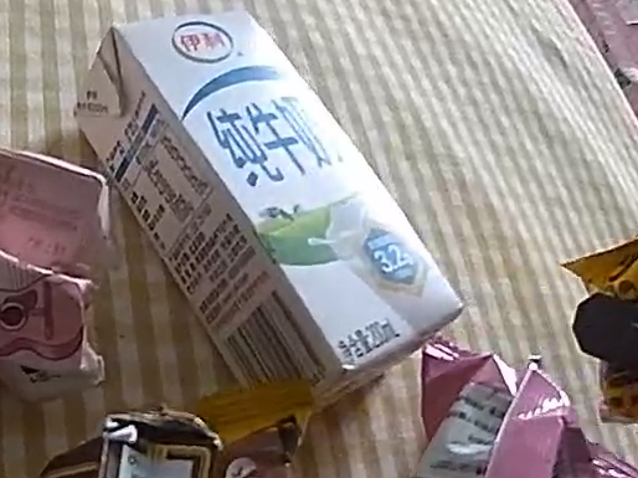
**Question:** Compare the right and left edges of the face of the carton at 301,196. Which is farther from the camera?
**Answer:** the right edge

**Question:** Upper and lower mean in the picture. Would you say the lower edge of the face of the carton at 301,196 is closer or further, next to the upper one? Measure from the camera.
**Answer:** closer

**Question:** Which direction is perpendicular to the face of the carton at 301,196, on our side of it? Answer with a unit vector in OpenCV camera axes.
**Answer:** x=0.51, y=-0.54, z=-0.67

